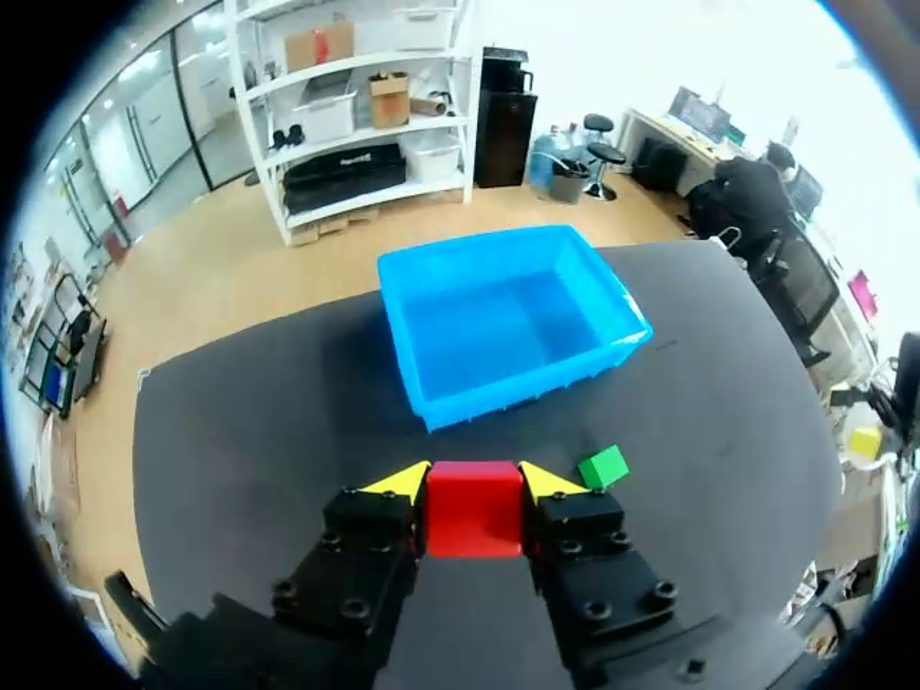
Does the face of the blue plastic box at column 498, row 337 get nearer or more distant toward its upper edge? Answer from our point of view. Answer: more distant
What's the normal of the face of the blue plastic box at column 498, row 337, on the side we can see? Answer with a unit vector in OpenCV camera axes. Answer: x=0.04, y=-0.51, z=-0.86
